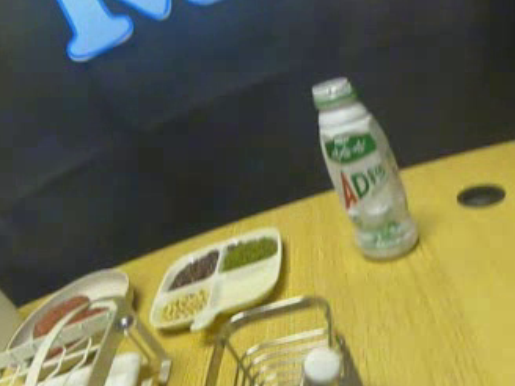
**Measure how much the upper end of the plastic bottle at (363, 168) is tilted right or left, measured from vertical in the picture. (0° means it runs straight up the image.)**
20 deg left

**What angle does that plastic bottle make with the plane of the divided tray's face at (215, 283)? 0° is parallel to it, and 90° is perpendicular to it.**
84 deg

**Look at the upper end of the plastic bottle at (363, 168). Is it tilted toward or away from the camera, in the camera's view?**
Toward the camera

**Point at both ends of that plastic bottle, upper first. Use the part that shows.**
(329, 80) and (395, 258)

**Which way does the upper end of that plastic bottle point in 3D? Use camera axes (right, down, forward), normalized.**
x=-0.37, y=-0.90, z=-0.24

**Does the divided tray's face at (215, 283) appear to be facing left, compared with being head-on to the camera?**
Yes

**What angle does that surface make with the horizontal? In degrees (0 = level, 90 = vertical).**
2 deg

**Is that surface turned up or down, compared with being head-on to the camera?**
Up

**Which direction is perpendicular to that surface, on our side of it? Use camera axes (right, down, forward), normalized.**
x=-0.39, y=-0.86, z=-0.33

